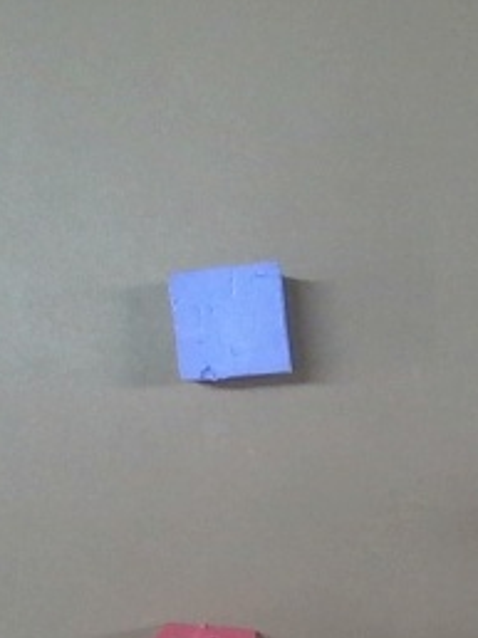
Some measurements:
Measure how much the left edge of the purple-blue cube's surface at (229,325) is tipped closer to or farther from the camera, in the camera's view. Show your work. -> Normal (right, down, forward): (-0.06, -0.09, -0.99)
Result: 4° farther from the camera
